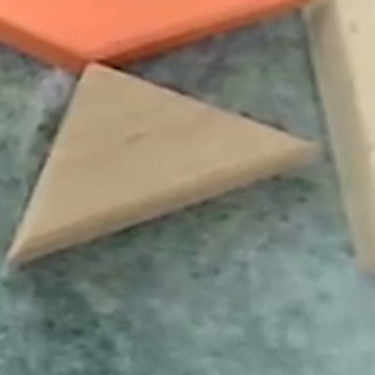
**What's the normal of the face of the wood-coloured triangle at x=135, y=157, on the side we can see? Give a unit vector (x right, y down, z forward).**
[0.32, -0.29, -0.90]

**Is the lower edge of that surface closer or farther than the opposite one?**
closer

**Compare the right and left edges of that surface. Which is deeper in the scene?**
the right edge

